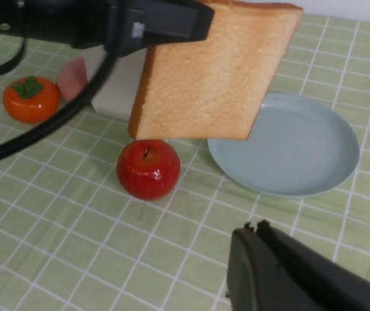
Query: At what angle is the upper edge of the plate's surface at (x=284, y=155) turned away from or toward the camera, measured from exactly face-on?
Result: 41° away
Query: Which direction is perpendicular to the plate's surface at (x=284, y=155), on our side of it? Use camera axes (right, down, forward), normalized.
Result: x=0.00, y=-0.65, z=-0.76
